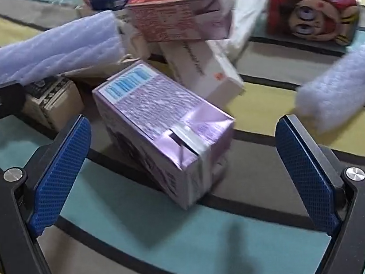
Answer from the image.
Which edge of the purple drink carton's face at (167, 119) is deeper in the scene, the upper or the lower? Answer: Upper
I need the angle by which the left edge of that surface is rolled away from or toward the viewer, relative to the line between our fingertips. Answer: 4 degrees away
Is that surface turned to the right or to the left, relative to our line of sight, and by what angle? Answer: 7 degrees left
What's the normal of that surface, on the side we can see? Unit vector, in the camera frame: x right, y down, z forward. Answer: x=-0.06, y=-0.53, z=-0.84
